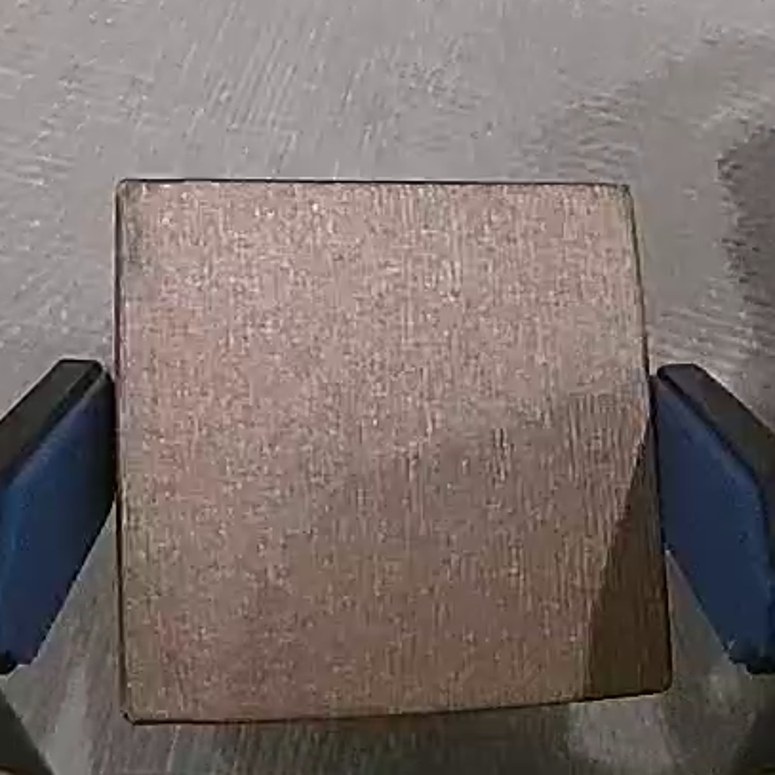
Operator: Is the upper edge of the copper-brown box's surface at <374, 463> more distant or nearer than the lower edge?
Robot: more distant
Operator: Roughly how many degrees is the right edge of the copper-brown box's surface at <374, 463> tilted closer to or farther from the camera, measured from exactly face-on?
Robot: farther by 6 deg
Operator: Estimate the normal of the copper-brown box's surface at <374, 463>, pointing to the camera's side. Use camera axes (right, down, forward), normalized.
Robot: [0.11, -0.20, -0.97]
